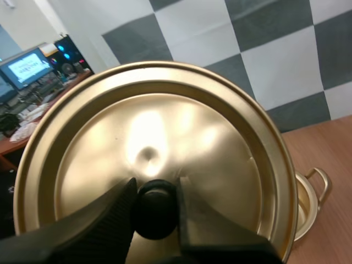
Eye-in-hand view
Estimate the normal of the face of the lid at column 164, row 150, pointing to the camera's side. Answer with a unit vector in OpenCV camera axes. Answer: (-0.05, -0.09, -0.99)
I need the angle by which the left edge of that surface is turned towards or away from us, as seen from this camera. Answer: away by 6°
